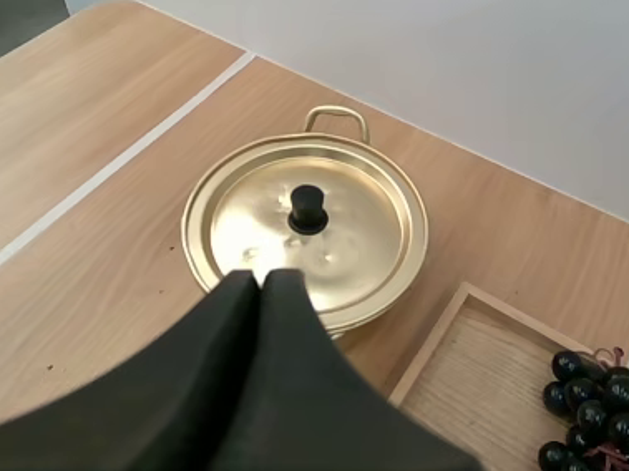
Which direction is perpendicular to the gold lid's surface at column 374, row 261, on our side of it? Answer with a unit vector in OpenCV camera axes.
[0.00, -0.62, -0.79]
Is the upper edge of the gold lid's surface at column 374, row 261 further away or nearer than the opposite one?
further away
